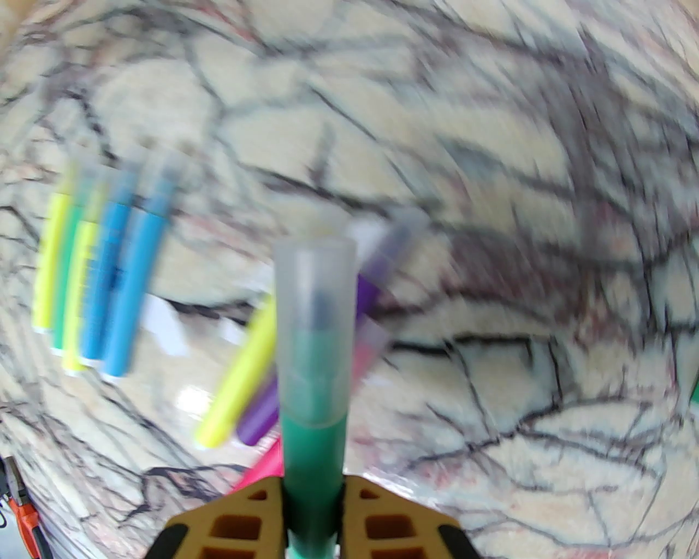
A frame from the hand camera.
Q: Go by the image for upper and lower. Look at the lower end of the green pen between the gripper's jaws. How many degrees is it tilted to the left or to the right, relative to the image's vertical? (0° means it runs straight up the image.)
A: 1 deg to the left.
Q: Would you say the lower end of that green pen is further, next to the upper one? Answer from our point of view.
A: Yes.
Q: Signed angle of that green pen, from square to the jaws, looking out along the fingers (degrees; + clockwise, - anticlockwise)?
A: 2
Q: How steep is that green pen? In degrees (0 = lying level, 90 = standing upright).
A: 15 deg.
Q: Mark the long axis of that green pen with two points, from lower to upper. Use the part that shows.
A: (311, 558) and (318, 236)
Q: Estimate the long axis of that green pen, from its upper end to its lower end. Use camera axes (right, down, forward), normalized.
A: x=-0.04, y=0.97, z=0.23
